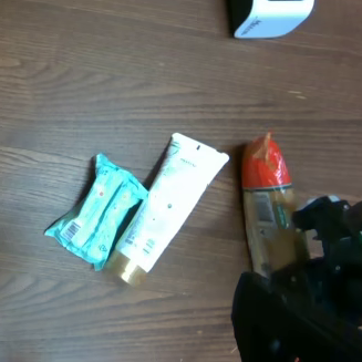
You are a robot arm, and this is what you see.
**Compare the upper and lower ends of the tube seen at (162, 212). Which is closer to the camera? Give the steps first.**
Ends: lower (120, 278); upper (205, 143)
Axis, upper to lower (right, down, forward): [-0.47, 0.79, -0.40]
Result: The lower end

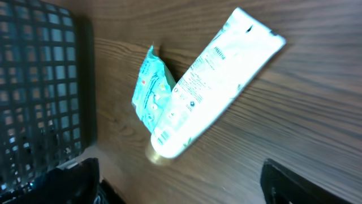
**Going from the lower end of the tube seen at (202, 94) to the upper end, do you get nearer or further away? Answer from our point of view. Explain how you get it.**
Ends: upper (260, 21); lower (149, 160)
Axis, lower to upper (right, down, forward): [0.52, -0.70, -0.49]
Result: Nearer

